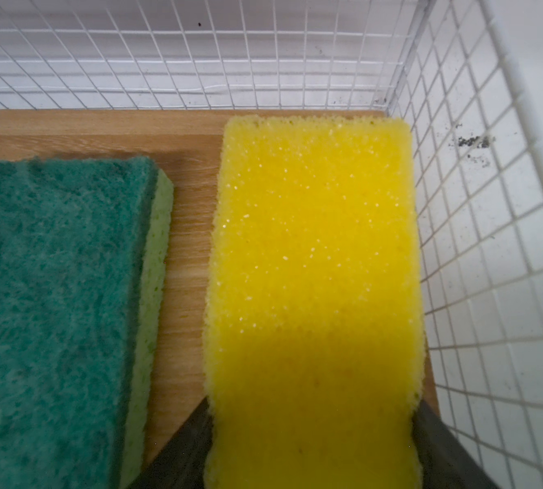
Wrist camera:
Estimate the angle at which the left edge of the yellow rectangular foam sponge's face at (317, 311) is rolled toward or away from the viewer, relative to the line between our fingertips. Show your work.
Normal (right, down, forward): [-0.10, -0.15, -0.98]
Line between the fingertips: [0.99, 0.00, -0.14]
Result: 2 deg toward
